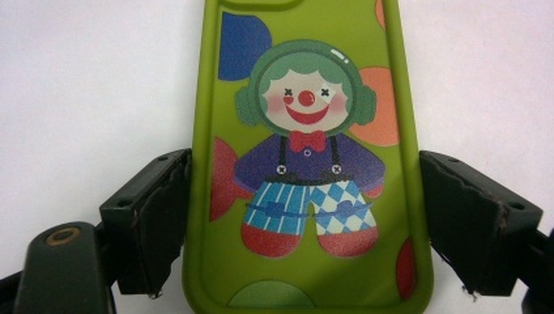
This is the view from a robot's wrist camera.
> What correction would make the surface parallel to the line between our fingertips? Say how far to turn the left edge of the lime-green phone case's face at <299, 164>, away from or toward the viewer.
0°.
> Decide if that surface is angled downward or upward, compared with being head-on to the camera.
Upward.
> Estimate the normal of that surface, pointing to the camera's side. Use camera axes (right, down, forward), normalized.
(0.00, -0.27, -0.96)
